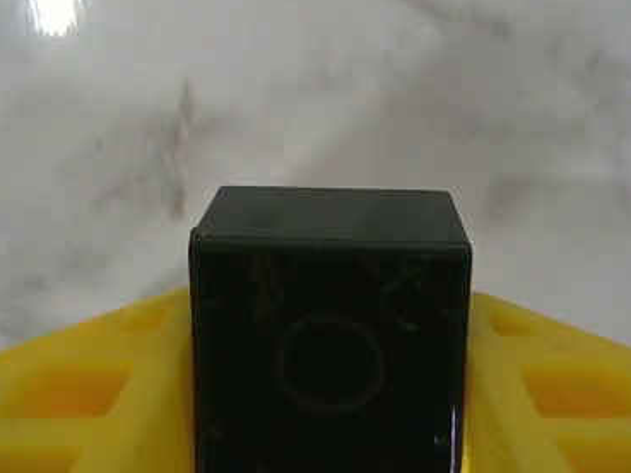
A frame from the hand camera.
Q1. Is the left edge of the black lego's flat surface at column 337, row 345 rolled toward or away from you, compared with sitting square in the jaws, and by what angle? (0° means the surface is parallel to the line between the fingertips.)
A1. 5° away

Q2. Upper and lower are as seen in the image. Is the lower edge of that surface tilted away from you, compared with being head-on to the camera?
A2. yes

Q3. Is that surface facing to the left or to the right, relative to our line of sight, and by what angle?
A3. 6° left

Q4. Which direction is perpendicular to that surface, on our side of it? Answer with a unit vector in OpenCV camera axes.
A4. x=-0.12, y=0.35, z=-0.93

